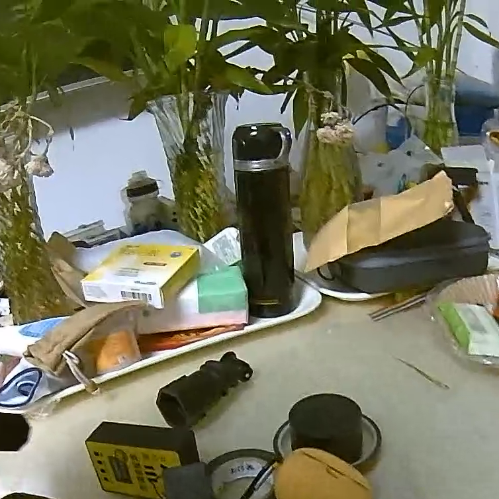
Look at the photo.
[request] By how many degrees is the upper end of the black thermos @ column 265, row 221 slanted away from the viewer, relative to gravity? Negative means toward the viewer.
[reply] 1
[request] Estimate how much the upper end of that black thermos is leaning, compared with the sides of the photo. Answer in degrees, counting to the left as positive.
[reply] 5
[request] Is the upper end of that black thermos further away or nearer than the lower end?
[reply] Nearer.
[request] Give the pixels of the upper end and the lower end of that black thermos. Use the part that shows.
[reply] column 256, row 123 and column 274, row 320
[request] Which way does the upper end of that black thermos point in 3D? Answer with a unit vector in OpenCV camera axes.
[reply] x=-0.11, y=-0.95, z=-0.29
